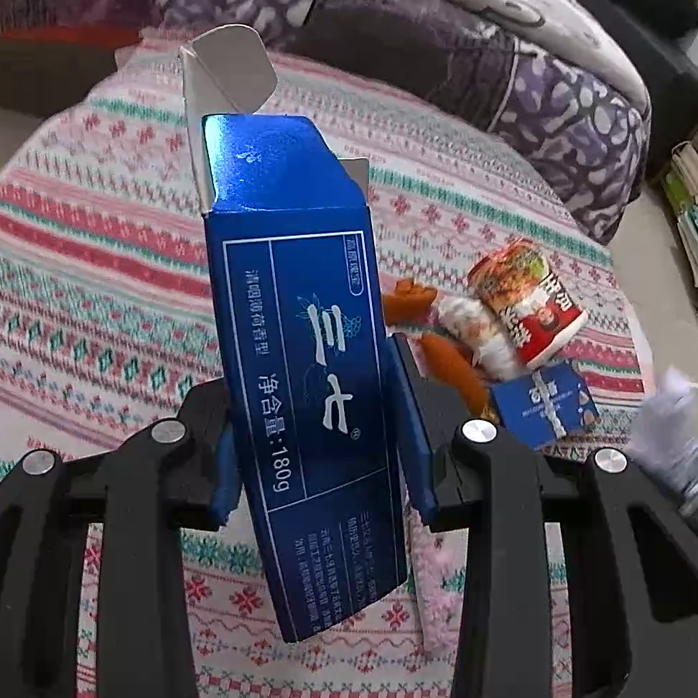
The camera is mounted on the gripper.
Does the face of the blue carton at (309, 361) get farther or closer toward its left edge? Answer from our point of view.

Closer.

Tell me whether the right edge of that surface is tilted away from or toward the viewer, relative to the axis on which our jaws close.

Away from the viewer.

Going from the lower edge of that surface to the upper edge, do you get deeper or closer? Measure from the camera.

Closer.

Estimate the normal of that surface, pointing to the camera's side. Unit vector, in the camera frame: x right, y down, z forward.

(0.51, 0.13, -0.85)

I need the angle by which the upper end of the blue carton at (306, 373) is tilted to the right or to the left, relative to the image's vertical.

9° to the left.

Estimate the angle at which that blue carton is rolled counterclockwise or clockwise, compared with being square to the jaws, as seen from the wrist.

9° counterclockwise.

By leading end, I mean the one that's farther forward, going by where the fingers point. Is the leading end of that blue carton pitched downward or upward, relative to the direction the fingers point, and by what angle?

71° upward.

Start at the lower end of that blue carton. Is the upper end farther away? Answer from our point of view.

No.

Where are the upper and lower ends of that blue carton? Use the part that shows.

(269, 105) and (351, 634)

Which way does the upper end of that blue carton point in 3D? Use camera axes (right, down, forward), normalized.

(-0.14, -0.97, -0.19)

